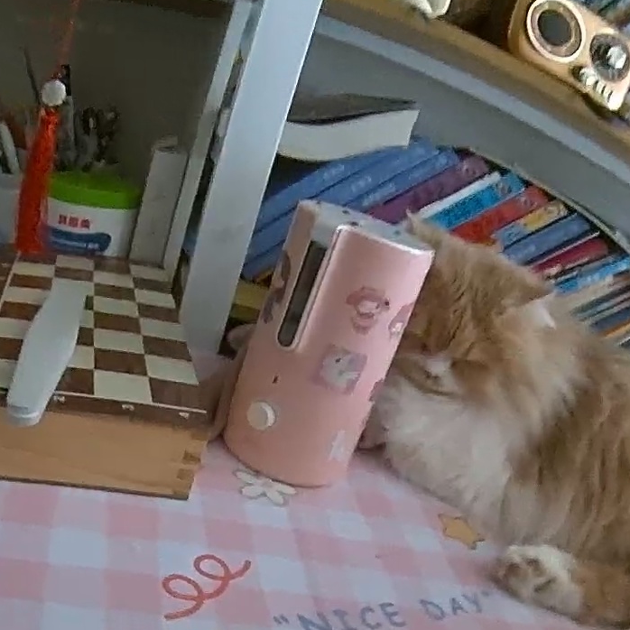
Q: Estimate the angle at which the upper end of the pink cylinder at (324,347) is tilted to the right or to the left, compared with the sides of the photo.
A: 21 degrees right
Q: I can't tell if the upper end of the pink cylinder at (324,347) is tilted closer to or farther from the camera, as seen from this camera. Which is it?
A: Closer
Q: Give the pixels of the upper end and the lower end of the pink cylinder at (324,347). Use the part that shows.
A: (374,218) and (273,477)
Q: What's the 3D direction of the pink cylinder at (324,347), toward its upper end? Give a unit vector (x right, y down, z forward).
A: x=0.34, y=-0.90, z=-0.28
